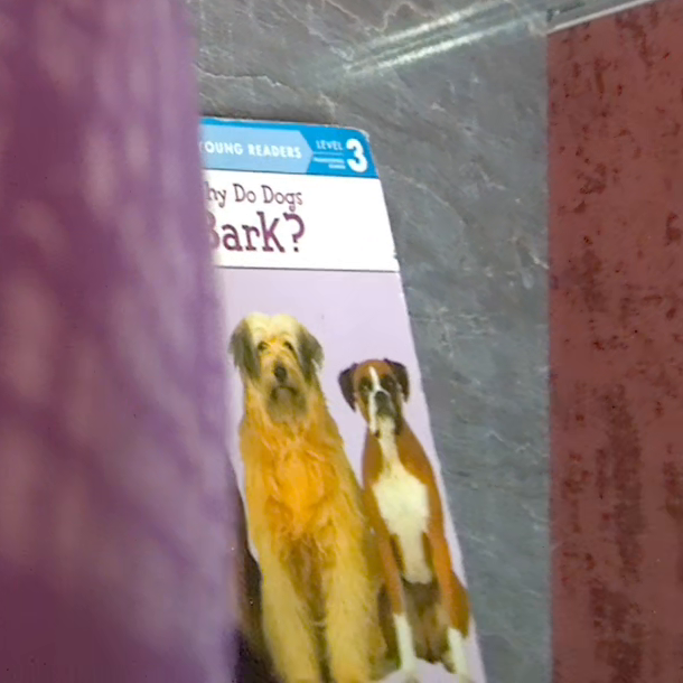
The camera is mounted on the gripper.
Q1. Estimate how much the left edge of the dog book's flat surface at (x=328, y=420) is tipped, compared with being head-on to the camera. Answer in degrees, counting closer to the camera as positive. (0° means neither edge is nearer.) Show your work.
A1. Normal (right, down, forward): (0.68, -0.06, -0.73)
Result: 42

